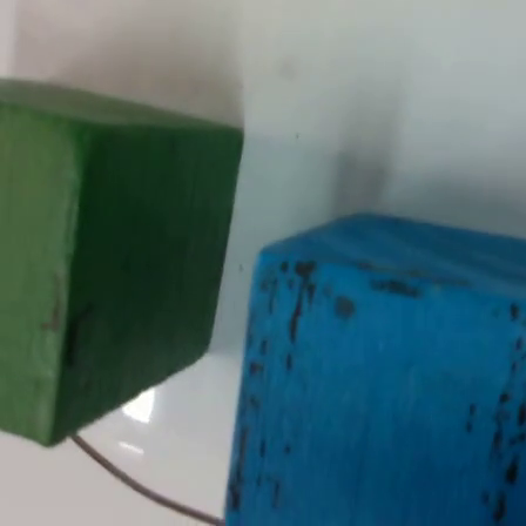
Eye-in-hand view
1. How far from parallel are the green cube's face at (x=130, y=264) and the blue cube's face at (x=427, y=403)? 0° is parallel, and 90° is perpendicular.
87 degrees
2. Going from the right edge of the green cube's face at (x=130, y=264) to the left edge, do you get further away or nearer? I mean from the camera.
nearer
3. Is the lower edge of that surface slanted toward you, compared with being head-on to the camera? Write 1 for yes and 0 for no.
0
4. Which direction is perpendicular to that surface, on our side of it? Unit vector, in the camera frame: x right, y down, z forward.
(0.89, 0.23, -0.39)
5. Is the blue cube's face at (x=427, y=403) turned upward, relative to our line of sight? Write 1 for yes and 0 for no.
0
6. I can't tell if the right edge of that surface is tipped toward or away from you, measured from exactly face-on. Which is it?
toward
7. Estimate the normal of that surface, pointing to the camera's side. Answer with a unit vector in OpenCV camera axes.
(-0.36, 0.09, -0.93)
